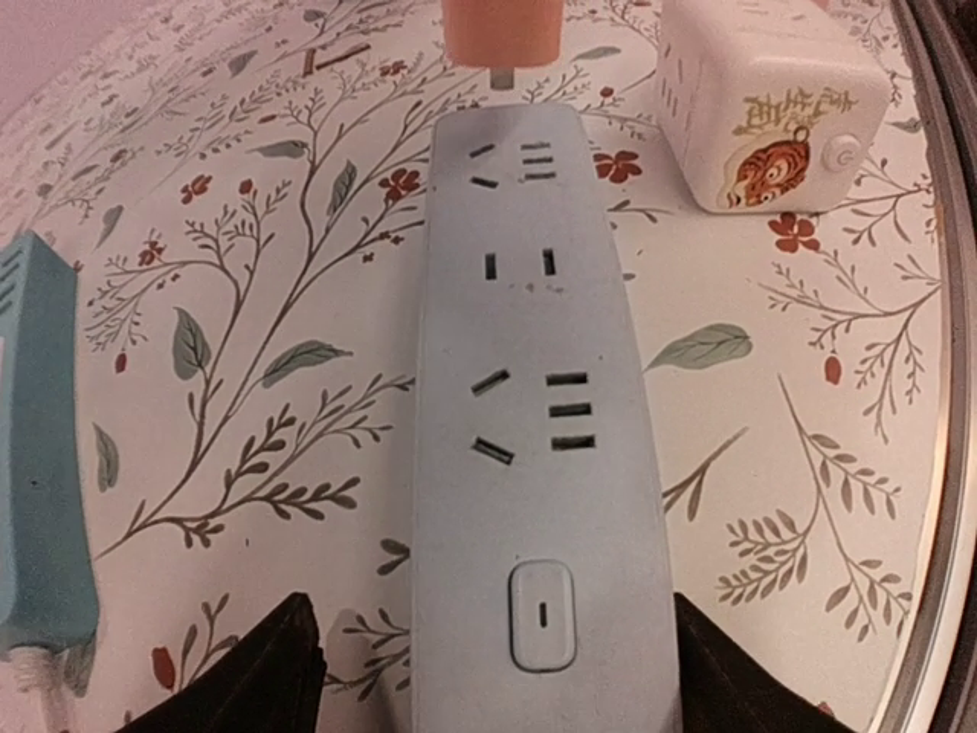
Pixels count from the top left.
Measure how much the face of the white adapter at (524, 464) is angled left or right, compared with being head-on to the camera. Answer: Left by 1 deg
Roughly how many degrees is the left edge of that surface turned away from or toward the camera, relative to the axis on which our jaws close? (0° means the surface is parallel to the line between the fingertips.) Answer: Away from the camera by 5 deg
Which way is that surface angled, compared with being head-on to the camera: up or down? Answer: Up
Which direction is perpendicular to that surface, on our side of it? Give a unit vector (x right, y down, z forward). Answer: (-0.08, -0.49, -0.87)
